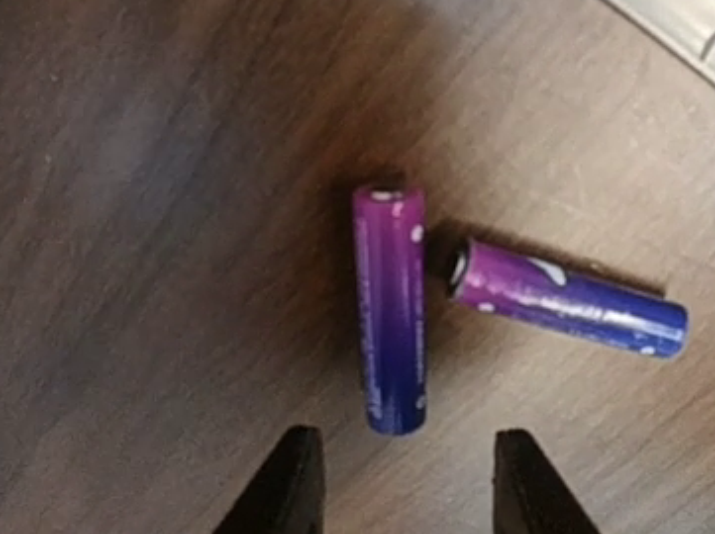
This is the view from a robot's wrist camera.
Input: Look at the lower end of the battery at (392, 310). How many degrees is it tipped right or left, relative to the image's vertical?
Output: Right by 2 deg.
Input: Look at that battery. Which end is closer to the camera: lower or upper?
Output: Upper.
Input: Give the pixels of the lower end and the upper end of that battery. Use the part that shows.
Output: (396, 434) and (388, 186)
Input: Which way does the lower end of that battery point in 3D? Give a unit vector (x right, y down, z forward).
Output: [0.04, 0.91, 0.42]
